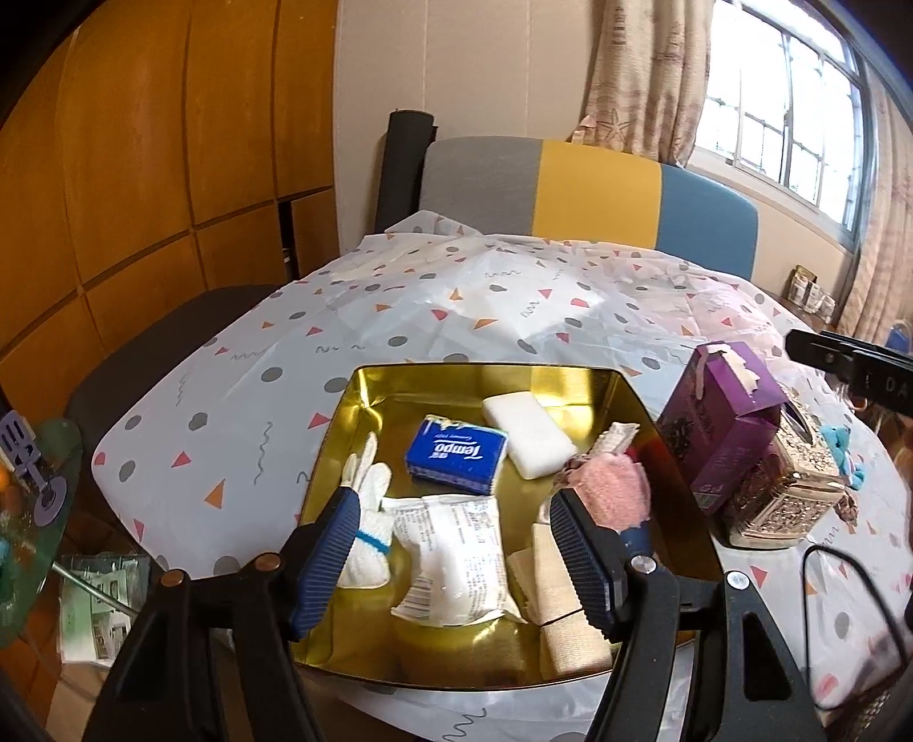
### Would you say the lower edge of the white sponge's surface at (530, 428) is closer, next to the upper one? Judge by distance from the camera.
yes

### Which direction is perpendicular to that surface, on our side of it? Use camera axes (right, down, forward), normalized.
[0.05, -0.82, -0.57]

